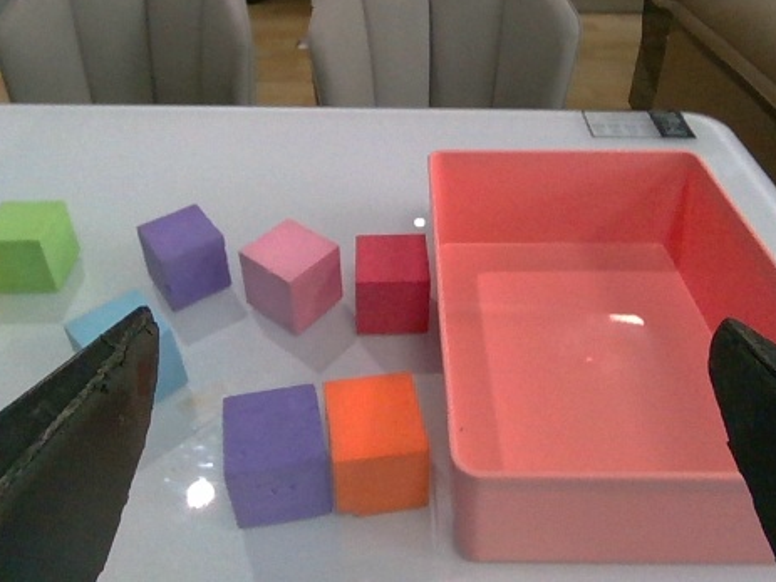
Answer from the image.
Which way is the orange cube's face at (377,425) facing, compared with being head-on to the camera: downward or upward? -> upward
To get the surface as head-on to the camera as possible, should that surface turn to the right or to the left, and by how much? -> 0°
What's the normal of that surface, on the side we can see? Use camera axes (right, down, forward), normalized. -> [0.01, -0.72, -0.69]
